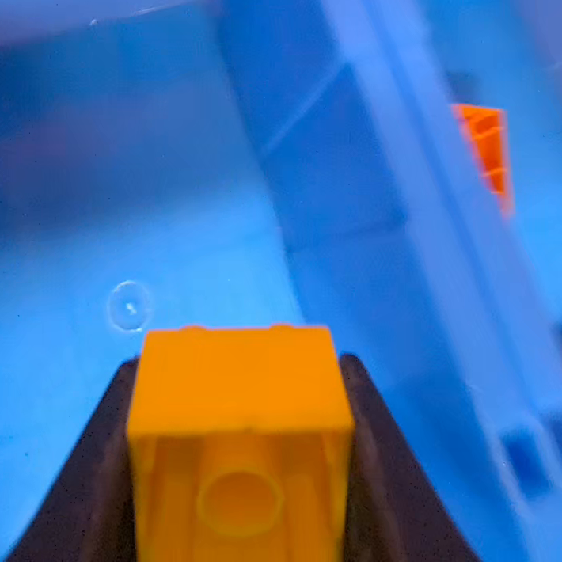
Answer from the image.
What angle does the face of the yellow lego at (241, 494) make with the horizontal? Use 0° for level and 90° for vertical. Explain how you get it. Normal (right, down, forward): [0.15, 0.26, -0.96]
Up: [0.21, -0.01, -0.98]
Result: 16 degrees
